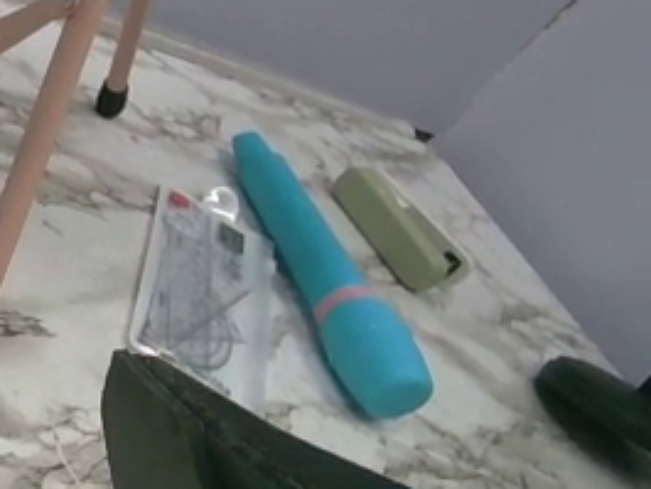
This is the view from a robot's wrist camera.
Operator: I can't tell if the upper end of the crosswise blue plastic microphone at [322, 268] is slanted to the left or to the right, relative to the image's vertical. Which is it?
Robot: Left.
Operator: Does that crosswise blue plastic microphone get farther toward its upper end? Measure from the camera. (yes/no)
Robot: Yes.
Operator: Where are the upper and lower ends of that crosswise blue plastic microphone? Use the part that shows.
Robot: [240, 134] and [409, 411]
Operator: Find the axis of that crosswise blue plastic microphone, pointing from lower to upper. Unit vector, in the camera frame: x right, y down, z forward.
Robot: [-0.38, -0.65, 0.66]
